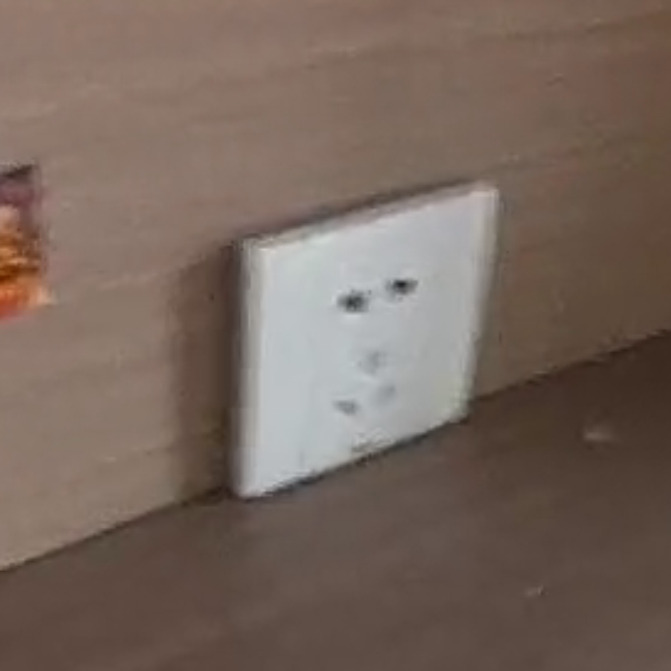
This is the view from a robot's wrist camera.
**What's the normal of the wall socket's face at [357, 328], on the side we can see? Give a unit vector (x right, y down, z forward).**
x=0.58, y=0.45, z=-0.68

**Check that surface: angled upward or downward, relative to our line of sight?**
Down

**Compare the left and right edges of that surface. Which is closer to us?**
Left

